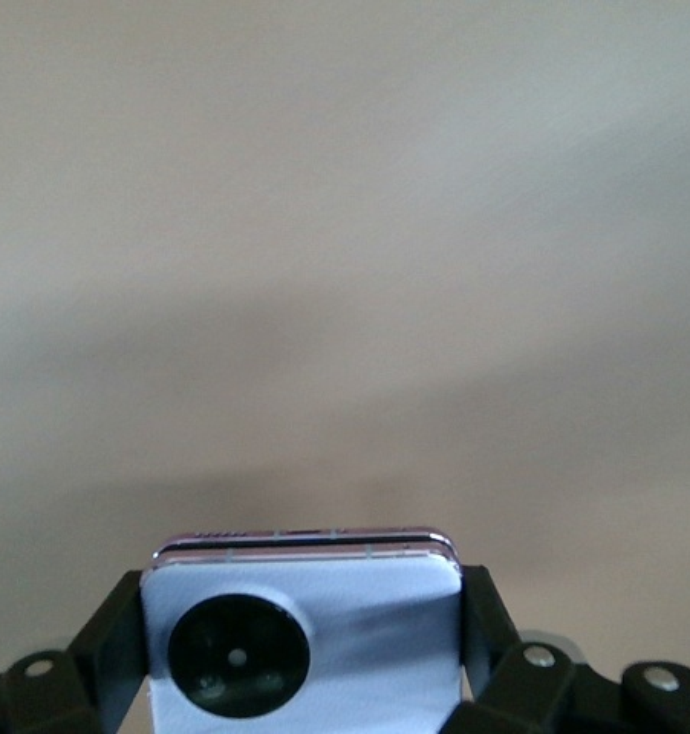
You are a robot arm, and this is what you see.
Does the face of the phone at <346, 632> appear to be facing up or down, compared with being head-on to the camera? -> down
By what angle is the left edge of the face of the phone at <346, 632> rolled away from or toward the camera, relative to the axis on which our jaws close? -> 0 deg
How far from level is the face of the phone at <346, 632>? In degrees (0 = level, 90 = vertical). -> 5 deg
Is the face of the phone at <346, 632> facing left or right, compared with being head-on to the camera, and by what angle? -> right by 1 deg
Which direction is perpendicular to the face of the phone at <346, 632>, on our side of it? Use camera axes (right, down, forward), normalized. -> [0.01, 0.10, -0.99]
